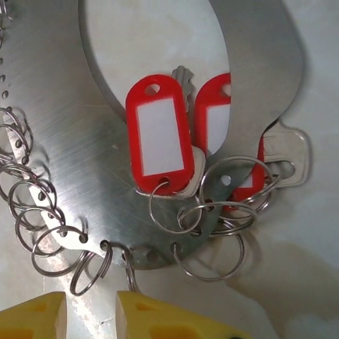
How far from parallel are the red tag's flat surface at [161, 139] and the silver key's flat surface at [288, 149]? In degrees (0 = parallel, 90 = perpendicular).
4°.
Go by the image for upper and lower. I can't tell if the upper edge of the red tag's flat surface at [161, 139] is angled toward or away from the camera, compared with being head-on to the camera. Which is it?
Away.
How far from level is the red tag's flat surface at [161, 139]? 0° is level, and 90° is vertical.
4°.
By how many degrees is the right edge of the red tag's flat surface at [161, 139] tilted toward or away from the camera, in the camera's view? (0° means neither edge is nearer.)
Toward by 12°.
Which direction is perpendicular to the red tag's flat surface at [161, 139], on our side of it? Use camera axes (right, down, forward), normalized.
[-0.17, -0.25, -0.95]
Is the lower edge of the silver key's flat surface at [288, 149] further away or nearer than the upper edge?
Nearer.
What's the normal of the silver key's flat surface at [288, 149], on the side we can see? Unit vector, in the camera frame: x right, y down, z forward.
[-0.18, -0.17, -0.97]
